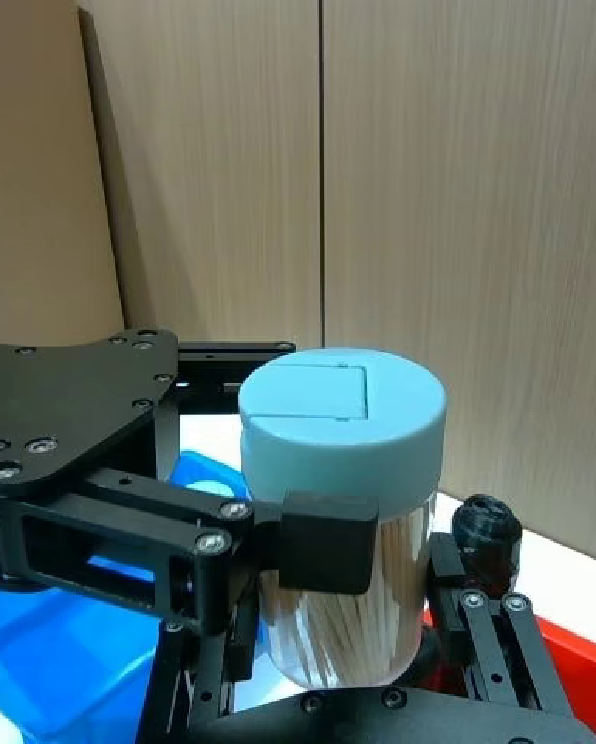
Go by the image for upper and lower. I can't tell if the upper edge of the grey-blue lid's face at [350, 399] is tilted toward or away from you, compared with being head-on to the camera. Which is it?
away

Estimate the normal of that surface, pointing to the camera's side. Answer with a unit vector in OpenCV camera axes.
x=0.00, y=-0.89, z=-0.46

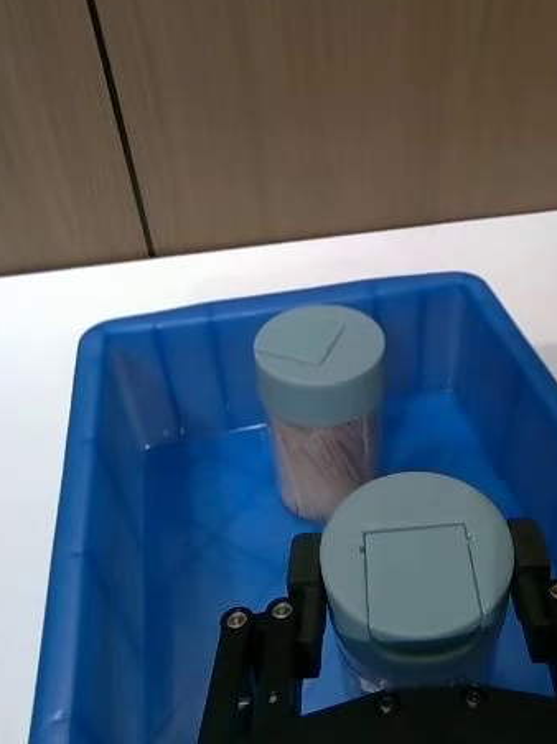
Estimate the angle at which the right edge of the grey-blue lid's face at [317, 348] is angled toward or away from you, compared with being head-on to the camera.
toward by 1 deg

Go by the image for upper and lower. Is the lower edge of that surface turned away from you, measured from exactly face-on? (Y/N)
N

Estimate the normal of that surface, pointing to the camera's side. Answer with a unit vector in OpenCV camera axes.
x=-0.05, y=-0.74, z=-0.67

